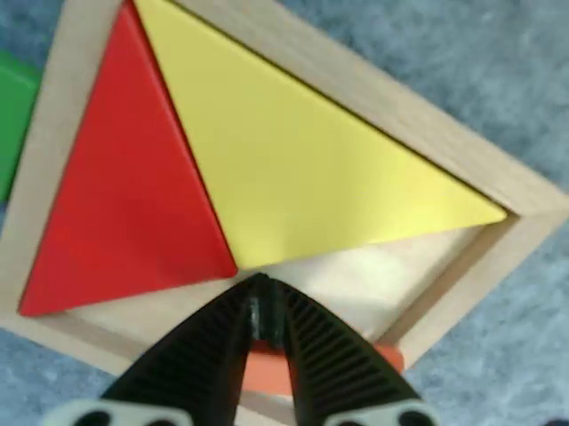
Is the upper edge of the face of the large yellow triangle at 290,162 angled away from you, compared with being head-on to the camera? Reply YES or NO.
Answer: NO
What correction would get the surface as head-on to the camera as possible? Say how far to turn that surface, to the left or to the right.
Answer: Turn it 3° right
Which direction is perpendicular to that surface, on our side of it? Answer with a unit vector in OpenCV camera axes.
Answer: [-0.07, 0.45, -0.89]
